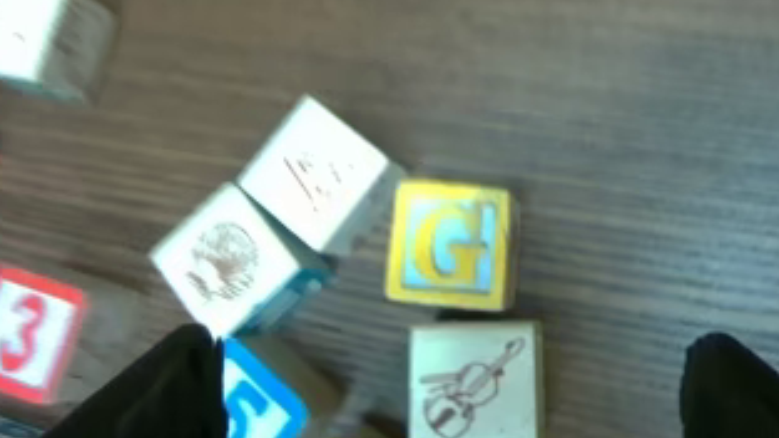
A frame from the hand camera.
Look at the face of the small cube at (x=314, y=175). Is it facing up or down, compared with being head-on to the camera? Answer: up
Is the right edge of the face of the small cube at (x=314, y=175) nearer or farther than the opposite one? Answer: nearer
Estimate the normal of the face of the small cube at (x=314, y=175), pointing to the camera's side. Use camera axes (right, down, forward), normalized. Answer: (-0.23, -0.11, -0.97)
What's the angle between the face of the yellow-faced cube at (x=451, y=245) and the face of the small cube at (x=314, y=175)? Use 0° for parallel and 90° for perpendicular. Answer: 2°
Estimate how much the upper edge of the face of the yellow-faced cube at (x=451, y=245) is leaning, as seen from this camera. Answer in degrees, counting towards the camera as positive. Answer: -3
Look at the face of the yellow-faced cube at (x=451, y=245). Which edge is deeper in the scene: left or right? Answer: the left edge
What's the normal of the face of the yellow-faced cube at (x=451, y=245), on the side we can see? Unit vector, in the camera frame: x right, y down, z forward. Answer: (-0.25, -0.09, -0.97)
